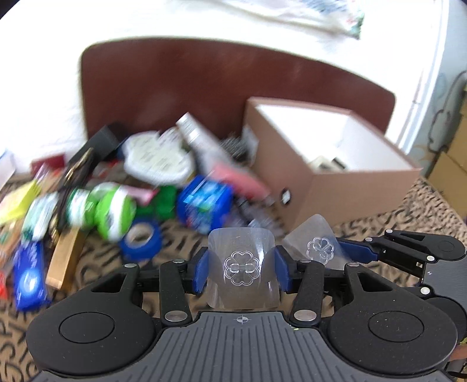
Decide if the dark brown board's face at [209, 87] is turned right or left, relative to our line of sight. Right
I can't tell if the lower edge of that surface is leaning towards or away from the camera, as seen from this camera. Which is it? Away
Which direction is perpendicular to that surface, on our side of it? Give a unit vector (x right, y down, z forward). [0.27, 0.59, -0.76]
